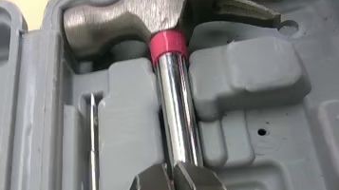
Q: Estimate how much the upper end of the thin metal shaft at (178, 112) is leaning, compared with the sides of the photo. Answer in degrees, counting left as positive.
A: 11
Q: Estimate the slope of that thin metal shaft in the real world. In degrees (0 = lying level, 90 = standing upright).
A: 8°
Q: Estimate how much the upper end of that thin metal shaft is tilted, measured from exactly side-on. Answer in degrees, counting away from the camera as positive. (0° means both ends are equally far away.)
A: 28
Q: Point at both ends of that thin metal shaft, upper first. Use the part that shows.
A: (166, 53) and (189, 168)
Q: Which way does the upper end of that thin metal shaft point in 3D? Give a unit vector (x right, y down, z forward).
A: (-0.17, -0.85, 0.50)
